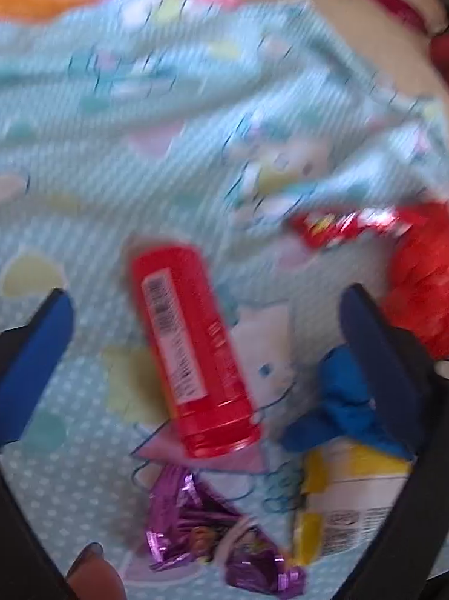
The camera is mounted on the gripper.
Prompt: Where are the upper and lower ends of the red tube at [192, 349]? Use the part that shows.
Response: [160, 243] and [228, 454]

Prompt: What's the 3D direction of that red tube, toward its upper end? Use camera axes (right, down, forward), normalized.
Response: (-0.32, -0.91, 0.26)

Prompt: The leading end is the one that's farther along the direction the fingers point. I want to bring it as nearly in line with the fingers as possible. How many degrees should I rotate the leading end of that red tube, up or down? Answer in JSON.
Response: {"turn": "down", "degrees": 42}

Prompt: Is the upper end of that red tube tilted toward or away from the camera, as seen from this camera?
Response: away

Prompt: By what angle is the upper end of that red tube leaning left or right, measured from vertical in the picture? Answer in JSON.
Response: {"direction": "left", "degrees": 18}

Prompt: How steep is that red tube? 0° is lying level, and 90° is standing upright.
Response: 3°

